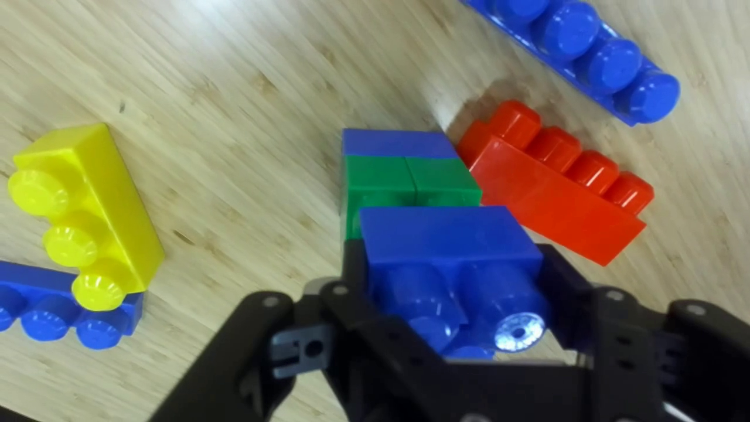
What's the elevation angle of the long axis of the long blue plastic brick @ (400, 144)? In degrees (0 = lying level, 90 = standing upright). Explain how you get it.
Ends: right (458, 146); left (342, 142)
Axis, left to right (right, down, forward): (1.00, 0.04, 0.02)
Up: (0.07, 0.52, -0.85)
Result: 4 degrees
